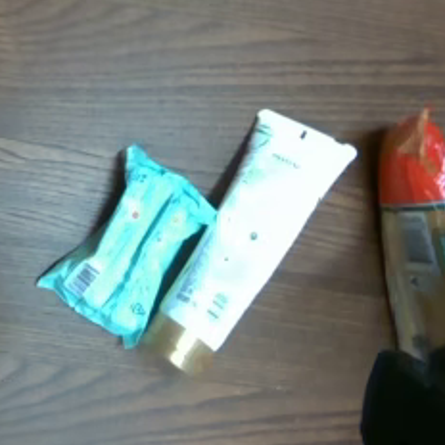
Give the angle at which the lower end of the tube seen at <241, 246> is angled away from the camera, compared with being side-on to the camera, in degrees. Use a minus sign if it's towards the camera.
-19
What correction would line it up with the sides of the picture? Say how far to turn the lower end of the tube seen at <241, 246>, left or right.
Turn it right by 32 deg
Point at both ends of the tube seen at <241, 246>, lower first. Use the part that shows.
<168, 361> and <316, 128>
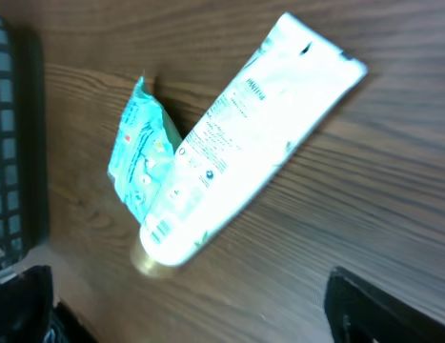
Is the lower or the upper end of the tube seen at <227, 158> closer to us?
Upper
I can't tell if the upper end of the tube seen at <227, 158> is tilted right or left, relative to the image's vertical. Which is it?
Right
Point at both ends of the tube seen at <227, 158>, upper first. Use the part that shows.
<325, 36> and <138, 269>
